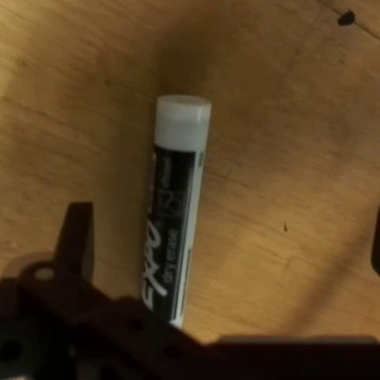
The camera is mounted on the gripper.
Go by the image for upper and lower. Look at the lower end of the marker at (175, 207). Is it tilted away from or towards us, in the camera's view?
Away
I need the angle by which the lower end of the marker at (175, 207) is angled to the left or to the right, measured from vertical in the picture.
Left by 5°
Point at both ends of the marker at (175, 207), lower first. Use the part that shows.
(164, 324) and (186, 95)
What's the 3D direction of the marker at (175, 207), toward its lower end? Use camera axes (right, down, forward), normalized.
[-0.10, 0.94, 0.32]
